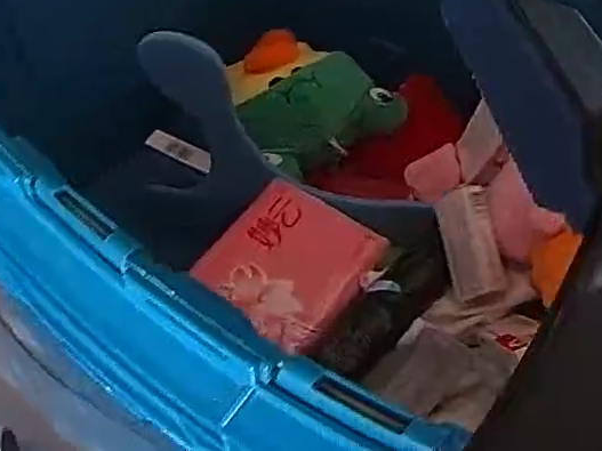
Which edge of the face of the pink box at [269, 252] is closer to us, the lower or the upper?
The lower edge.
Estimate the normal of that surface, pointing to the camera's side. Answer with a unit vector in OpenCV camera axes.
(-0.02, -0.53, -0.85)
